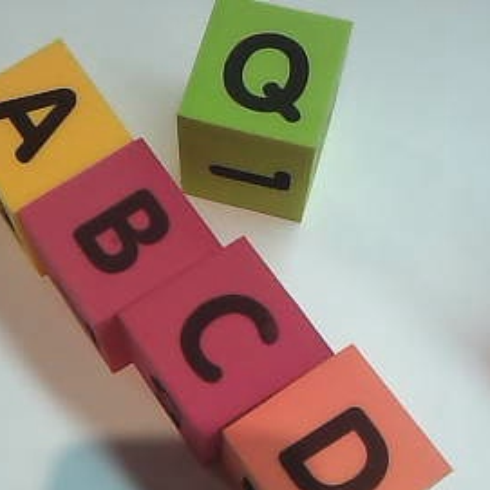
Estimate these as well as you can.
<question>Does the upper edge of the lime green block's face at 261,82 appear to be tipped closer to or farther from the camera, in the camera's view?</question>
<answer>Farther from the camera</answer>
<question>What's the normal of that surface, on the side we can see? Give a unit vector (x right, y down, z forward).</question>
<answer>[0.02, -0.44, -0.90]</answer>
